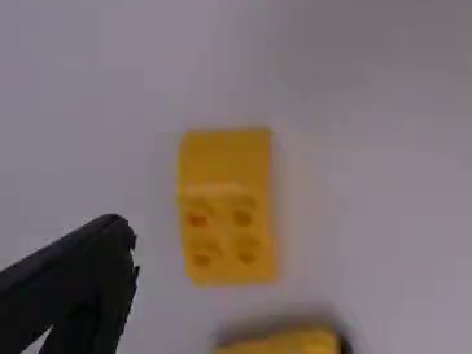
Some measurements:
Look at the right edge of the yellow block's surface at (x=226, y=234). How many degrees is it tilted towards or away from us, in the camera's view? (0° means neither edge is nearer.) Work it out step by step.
Normal (right, down, forward): (-0.13, 0.45, -0.89)
Result: towards by 9°
